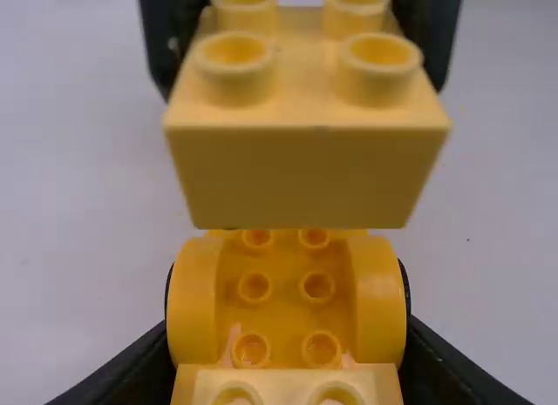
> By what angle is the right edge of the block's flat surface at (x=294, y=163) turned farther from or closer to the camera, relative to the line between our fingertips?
0 degrees.
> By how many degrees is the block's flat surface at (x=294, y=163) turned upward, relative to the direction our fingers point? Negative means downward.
-23
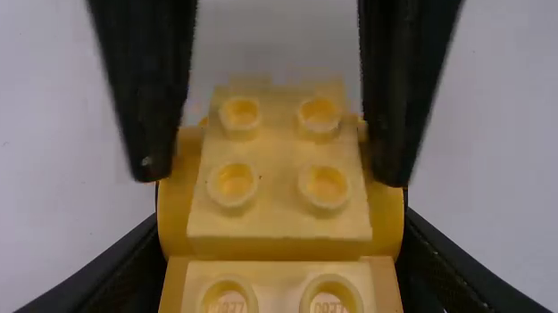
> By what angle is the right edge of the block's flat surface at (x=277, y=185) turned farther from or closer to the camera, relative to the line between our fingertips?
Farther by 2 degrees.
